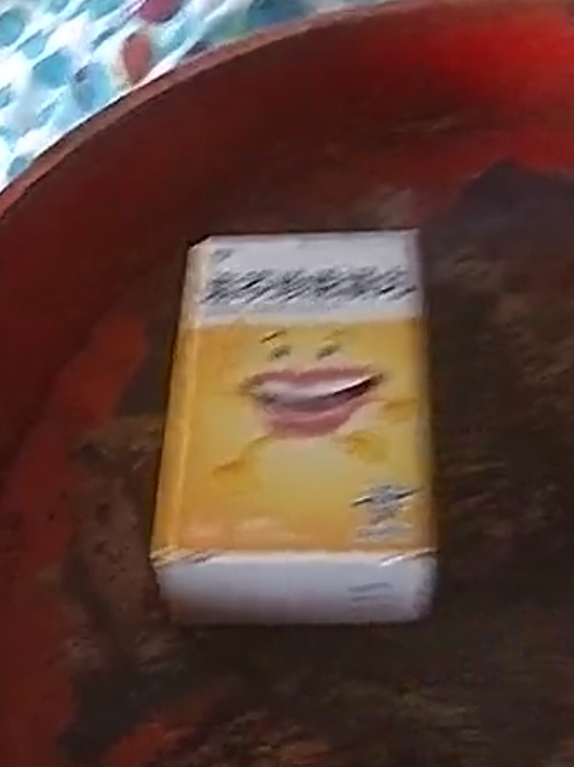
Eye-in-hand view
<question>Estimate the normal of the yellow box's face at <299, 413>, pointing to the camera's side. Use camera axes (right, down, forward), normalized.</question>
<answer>x=-0.07, y=-0.61, z=-0.79</answer>
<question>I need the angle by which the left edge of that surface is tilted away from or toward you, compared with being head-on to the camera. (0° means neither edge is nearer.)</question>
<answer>5° away</answer>
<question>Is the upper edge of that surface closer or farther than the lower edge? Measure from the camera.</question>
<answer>Farther</answer>
